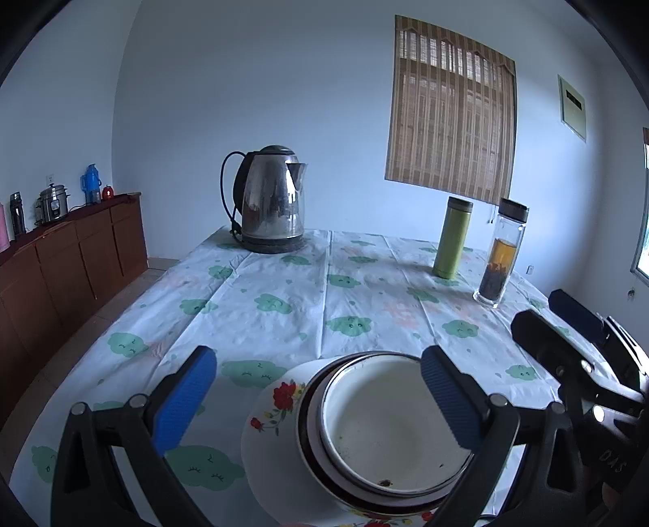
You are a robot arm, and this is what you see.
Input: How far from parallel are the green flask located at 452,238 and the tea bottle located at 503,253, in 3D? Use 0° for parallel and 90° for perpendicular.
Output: 2°
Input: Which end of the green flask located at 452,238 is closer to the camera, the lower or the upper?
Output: upper
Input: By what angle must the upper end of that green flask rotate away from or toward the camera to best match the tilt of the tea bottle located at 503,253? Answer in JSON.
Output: {"turn": "toward", "degrees": 1}
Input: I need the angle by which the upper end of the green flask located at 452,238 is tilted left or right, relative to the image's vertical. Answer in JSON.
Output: {"direction": "right", "degrees": 14}
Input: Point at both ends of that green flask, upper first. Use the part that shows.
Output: 461,199 and 441,278
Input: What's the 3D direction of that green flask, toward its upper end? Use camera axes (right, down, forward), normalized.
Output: x=0.10, y=-0.92, z=-0.37
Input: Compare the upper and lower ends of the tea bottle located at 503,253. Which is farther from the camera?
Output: lower
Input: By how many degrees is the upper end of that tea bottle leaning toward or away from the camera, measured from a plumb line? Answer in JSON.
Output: {"direction": "none", "degrees": 0}
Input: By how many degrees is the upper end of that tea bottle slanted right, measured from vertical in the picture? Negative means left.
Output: 16
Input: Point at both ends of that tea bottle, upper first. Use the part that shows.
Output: 515,201 and 486,304
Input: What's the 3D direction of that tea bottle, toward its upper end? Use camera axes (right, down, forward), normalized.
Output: x=0.08, y=-0.92, z=-0.38
